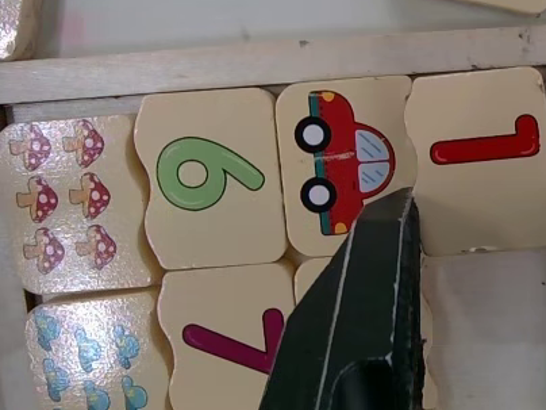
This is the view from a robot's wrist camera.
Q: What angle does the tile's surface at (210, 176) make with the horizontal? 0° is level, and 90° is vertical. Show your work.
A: Normal (right, down, forward): (-0.26, 0.18, -0.95)
Up: (-0.23, 0.18, -0.95)
Result: 2°
